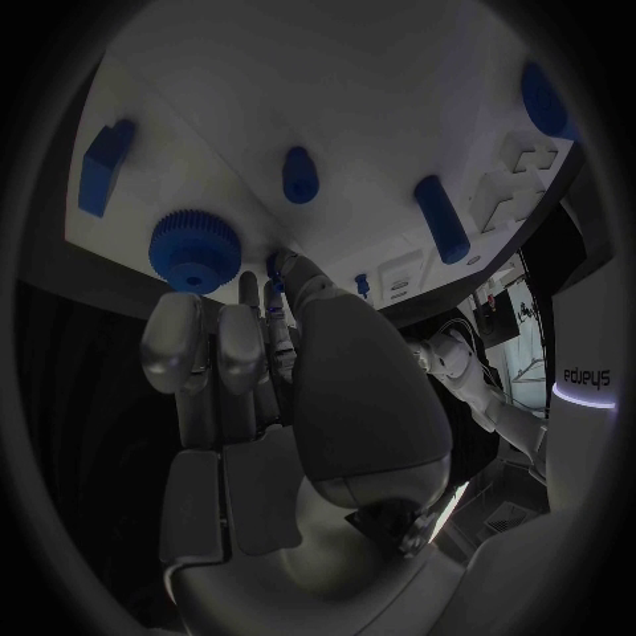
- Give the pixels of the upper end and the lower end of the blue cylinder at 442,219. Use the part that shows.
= 422,180 and 459,260
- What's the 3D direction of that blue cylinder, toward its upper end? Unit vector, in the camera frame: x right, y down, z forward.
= (-0.24, -0.94, 0.24)
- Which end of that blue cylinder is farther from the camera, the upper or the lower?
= the upper end
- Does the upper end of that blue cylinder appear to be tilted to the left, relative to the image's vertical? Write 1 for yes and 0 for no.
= 1
